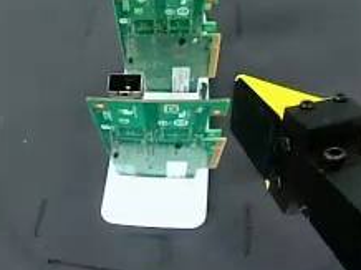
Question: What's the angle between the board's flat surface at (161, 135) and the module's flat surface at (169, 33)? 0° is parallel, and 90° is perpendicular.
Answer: 2°

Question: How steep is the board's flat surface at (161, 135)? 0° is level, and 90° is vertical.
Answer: 90°

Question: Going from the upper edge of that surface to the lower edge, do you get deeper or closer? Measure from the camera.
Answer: deeper

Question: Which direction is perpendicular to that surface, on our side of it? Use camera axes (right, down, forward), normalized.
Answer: x=-0.04, y=0.92, z=-0.40

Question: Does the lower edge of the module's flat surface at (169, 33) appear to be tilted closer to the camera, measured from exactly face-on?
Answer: no

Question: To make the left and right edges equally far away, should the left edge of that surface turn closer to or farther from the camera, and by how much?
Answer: turn it closer to the camera by 7°

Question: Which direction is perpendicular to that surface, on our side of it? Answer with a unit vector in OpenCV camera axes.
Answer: x=-0.07, y=0.91, z=-0.40

